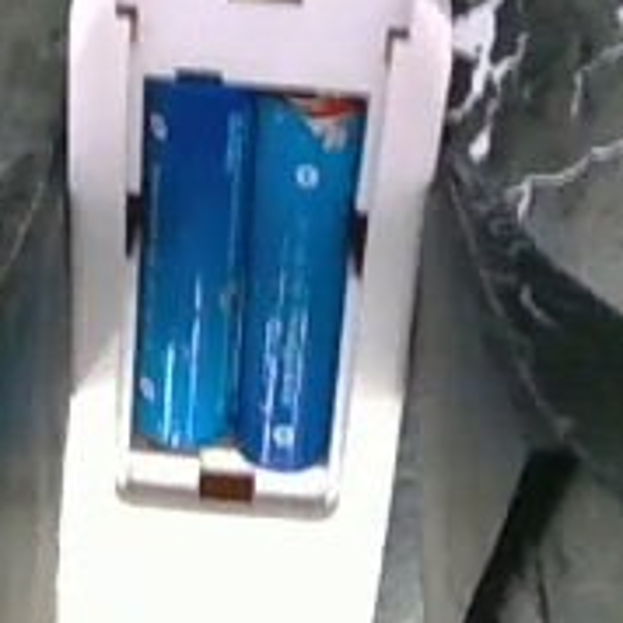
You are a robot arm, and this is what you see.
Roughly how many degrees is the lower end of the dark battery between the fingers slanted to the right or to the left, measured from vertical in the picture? Left by 4 degrees
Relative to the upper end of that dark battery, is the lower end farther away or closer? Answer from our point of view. Farther away
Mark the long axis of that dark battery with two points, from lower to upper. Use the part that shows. <280, 470> and <308, 95>
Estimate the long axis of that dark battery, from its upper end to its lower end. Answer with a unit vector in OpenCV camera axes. (-0.07, 0.86, 0.51)
